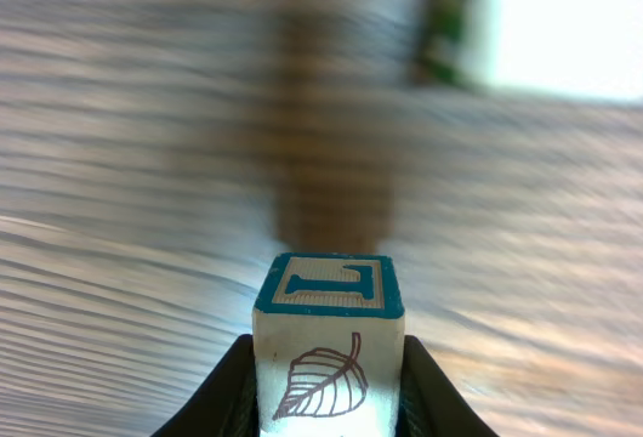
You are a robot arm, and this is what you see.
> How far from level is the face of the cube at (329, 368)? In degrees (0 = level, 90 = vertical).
10°
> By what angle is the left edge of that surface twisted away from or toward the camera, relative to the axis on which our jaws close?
Away by 2°
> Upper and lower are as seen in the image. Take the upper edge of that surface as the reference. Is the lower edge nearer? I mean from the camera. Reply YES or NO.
NO
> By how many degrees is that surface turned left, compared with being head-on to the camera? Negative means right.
1
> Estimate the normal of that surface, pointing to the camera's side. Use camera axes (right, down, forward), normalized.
x=-0.03, y=0.22, z=-0.98
